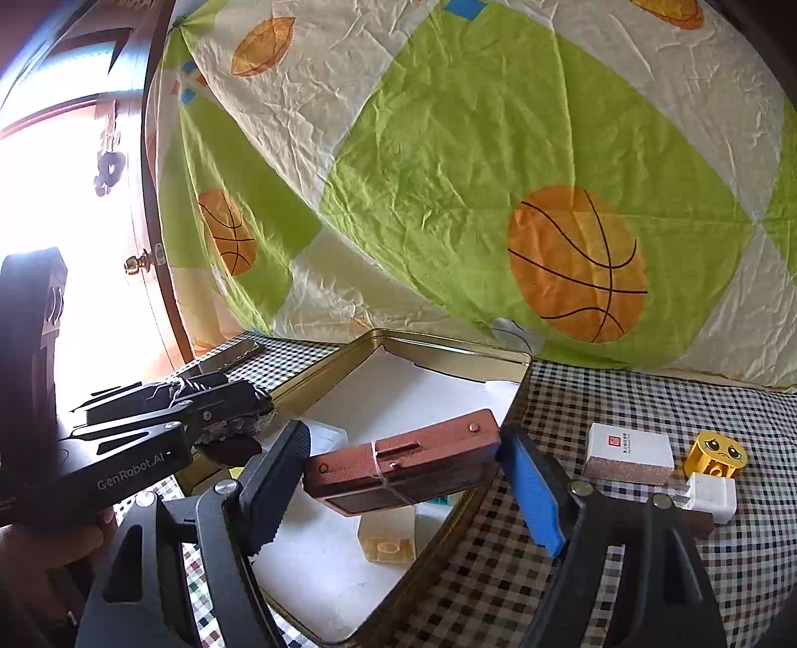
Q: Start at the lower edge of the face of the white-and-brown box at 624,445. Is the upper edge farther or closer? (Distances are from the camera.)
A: farther
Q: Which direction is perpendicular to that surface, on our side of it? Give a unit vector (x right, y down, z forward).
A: [-0.15, -0.90, -0.41]
